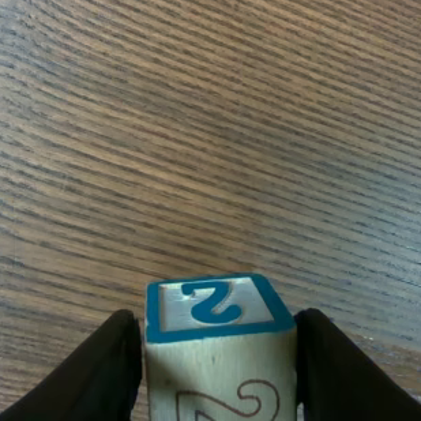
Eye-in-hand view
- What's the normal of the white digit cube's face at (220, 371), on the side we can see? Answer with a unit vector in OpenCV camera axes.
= (0.10, 0.24, -0.96)
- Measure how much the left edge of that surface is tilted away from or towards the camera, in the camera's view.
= 9 degrees towards the camera.
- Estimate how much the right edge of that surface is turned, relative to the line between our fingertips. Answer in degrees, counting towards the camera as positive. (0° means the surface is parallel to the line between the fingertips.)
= -7
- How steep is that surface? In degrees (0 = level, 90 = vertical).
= 3 degrees.
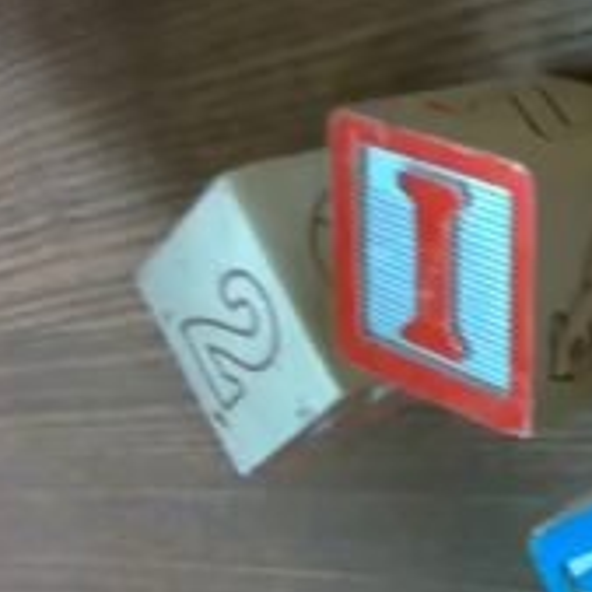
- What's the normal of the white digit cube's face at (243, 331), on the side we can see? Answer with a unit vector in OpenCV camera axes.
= (-0.81, 0.28, -0.51)
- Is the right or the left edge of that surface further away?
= The left edge.
